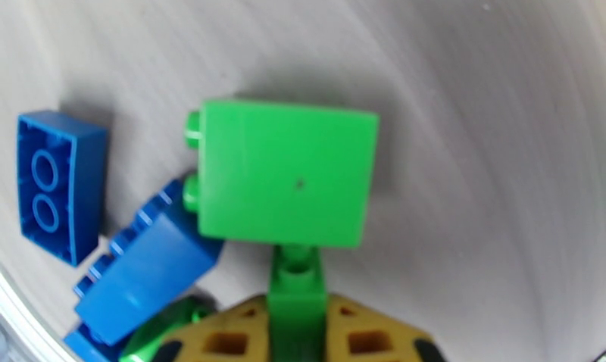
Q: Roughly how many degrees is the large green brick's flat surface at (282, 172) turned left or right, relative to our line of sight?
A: 0 degrees
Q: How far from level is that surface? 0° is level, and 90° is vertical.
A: 1 degree
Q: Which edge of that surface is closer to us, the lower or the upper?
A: the upper edge
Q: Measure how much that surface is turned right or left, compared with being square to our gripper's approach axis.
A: 3 degrees right
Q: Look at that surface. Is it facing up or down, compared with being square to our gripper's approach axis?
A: up
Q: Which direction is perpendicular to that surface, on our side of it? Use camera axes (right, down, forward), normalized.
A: [0.06, 0.28, -0.96]
